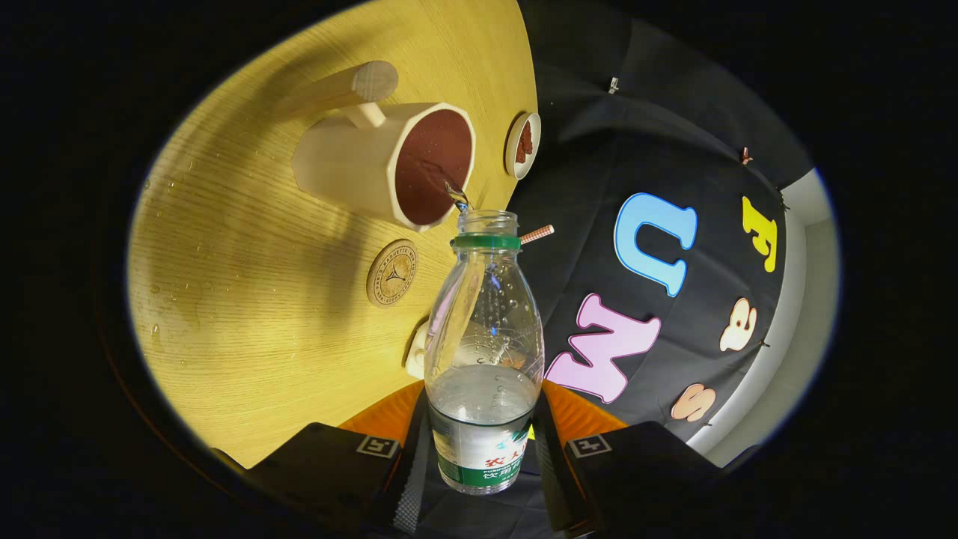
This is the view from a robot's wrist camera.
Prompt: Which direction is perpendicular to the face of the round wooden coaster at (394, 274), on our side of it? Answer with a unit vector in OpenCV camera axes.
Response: (0.92, 0.20, -0.33)

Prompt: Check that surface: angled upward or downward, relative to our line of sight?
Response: Down

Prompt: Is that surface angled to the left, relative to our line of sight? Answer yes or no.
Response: No

